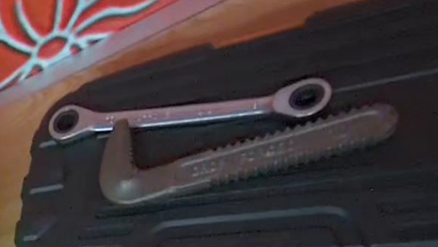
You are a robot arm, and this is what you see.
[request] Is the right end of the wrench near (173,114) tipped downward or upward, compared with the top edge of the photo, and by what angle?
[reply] 6° upward
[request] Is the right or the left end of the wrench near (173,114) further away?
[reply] the left end
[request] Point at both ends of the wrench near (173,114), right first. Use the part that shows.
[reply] (330,98) and (48,127)
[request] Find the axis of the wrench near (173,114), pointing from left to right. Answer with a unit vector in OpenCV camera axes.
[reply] x=0.99, y=0.04, z=-0.13
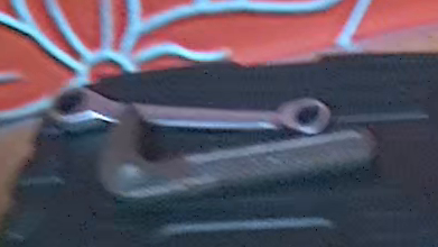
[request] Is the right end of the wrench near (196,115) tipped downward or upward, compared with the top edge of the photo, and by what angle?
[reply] 3° downward
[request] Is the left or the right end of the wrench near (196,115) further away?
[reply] the left end
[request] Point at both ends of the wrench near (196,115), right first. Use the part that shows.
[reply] (332,123) and (47,107)
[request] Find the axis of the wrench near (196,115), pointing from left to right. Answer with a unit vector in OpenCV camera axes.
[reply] x=0.92, y=0.00, z=-0.40
